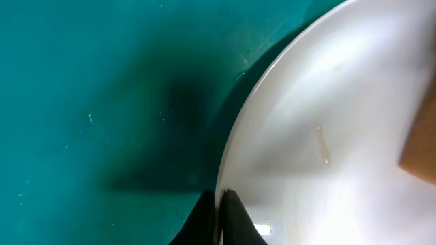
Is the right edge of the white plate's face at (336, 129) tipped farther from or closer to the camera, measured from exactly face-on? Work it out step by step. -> Normal (right, down, forward): x=0.11, y=0.17, z=-0.98
Result: farther from the camera
